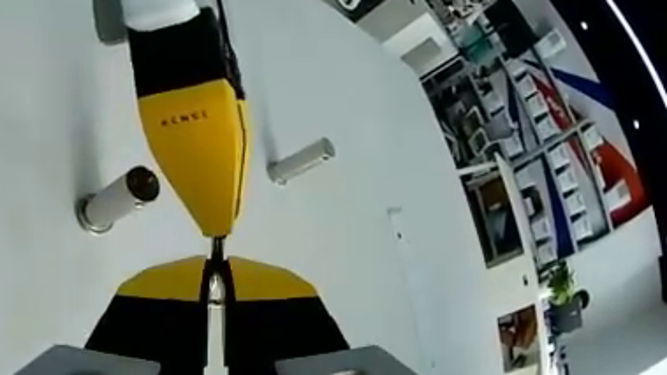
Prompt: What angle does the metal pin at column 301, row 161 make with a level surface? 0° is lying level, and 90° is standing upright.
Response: 89°.

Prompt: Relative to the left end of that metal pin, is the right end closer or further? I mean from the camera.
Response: Closer.

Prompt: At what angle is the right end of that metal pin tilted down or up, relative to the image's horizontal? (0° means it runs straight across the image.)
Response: 28° up.

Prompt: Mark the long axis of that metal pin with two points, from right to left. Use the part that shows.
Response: column 332, row 145 and column 270, row 178

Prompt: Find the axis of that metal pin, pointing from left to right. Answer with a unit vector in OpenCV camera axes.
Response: [0.80, -0.36, -0.47]

